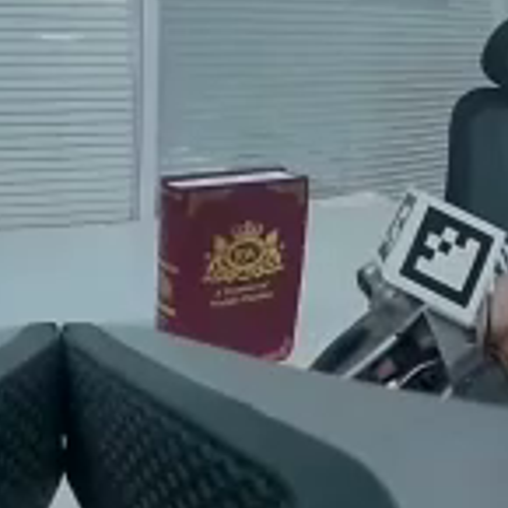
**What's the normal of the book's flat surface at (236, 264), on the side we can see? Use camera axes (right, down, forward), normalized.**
x=0.48, y=0.36, z=-0.80

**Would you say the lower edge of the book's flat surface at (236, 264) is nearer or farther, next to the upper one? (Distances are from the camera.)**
farther

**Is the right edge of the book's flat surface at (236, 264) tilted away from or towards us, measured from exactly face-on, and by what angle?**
29° away from us

